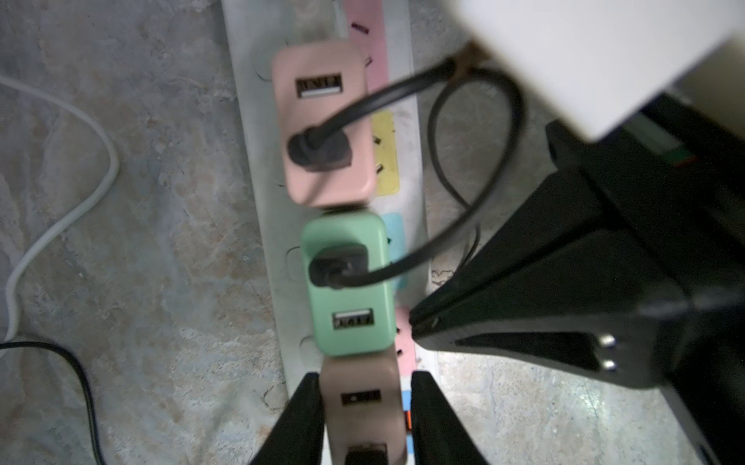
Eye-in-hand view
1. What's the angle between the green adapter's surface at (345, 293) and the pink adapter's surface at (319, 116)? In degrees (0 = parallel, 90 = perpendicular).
2°
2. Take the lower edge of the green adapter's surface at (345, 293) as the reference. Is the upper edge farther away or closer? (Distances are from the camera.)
Closer
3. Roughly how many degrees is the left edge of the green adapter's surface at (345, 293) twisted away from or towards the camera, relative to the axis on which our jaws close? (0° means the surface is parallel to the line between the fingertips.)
0°
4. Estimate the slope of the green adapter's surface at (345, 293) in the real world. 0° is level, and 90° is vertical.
4°
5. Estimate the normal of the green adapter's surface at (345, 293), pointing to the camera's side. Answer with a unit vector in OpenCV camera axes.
[0.01, 0.07, -1.00]
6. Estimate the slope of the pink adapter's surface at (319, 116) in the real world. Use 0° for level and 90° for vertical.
6°
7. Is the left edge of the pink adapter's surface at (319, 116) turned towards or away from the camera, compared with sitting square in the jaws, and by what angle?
1° towards the camera
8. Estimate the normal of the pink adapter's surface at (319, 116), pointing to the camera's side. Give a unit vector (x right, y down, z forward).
[0.02, 0.04, -1.00]
